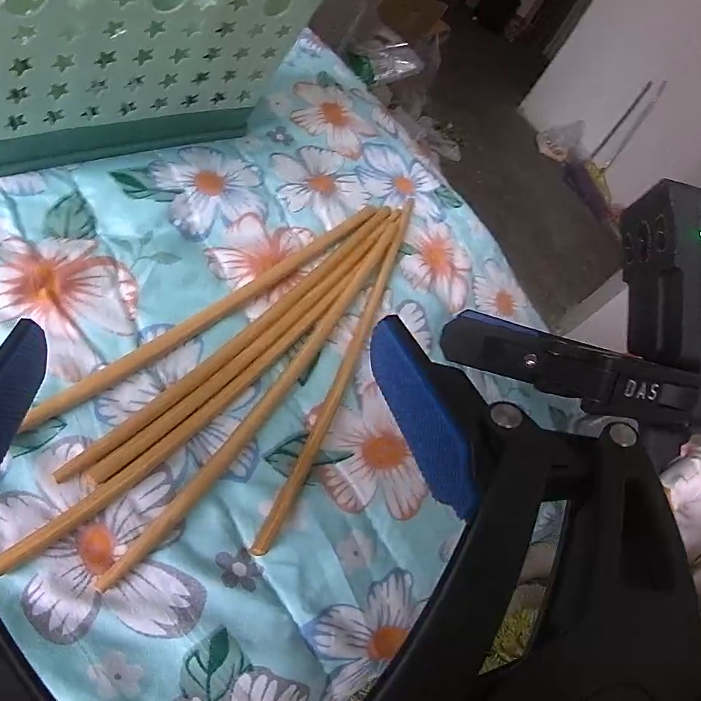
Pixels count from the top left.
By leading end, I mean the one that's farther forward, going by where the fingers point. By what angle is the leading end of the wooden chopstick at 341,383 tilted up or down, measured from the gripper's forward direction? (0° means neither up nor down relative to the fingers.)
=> 22° up
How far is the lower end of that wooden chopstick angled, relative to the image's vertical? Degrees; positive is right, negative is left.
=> -24
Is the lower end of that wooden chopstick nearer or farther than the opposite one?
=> nearer
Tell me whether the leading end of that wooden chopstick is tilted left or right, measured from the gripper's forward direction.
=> right
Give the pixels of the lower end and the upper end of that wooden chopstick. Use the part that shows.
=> 253,554 and 408,201
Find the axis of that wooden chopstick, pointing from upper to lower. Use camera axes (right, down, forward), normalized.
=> (-0.30, 0.74, -0.61)
